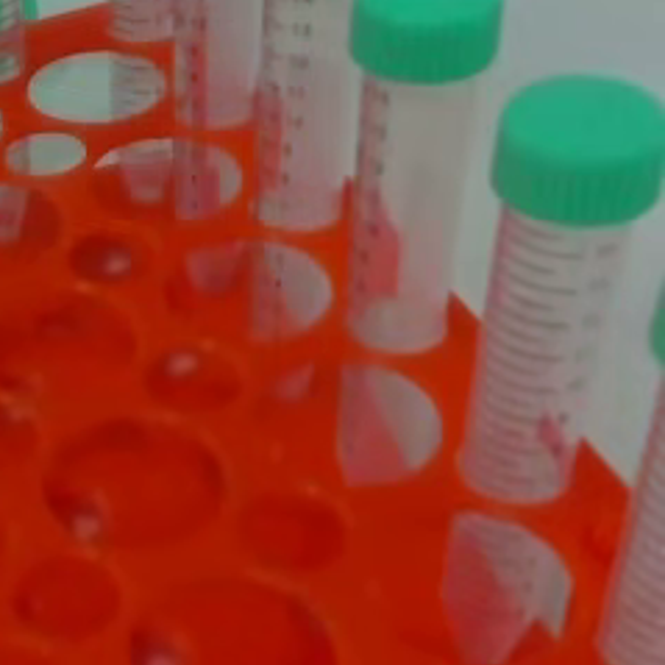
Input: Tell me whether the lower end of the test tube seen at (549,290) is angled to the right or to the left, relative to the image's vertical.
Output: left
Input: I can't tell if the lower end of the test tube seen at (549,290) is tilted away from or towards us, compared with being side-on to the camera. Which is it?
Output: away
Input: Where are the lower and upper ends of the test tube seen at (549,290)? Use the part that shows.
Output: (507,501) and (593,76)
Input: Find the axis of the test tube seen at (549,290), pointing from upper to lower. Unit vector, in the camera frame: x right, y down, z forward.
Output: (-0.06, 0.69, 0.73)
